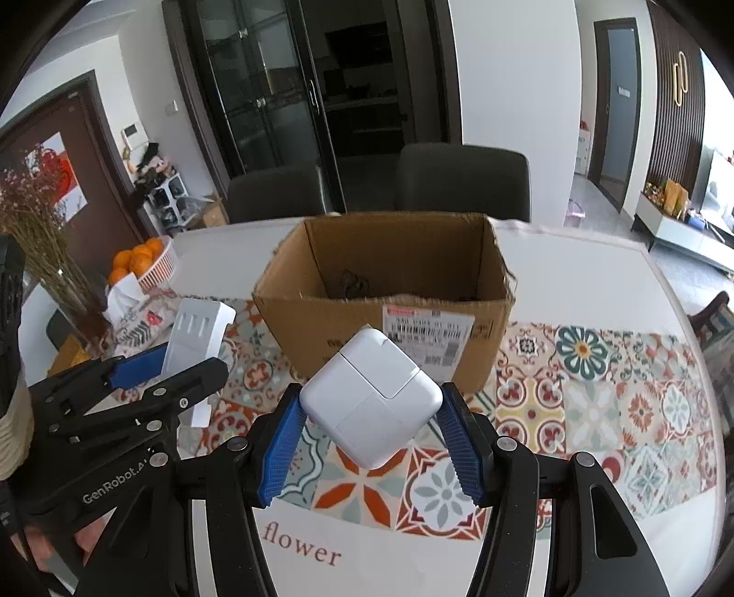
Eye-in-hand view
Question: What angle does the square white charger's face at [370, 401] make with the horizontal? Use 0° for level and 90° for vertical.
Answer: 28°

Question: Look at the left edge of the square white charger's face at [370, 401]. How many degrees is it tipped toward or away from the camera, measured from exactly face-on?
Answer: away by 4°

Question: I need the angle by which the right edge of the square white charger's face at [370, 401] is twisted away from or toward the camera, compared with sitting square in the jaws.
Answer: toward by 4°

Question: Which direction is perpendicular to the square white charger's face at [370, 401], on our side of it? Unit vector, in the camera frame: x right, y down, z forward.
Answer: (-0.08, -0.31, -0.95)

